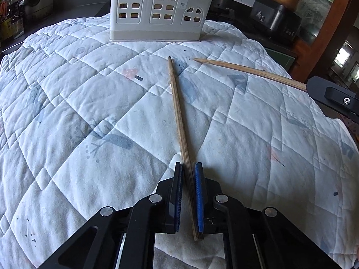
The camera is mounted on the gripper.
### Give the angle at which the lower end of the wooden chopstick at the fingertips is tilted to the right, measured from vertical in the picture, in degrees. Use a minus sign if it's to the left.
9

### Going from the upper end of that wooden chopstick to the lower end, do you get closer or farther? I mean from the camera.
closer

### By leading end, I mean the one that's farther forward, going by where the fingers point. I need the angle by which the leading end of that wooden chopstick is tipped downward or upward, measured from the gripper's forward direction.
38 deg up

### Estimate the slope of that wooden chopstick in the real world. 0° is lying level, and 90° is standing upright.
0 deg

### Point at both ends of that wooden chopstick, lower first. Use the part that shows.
(199, 240) and (170, 56)

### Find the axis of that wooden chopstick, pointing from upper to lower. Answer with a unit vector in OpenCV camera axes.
(0.12, 0.82, -0.56)

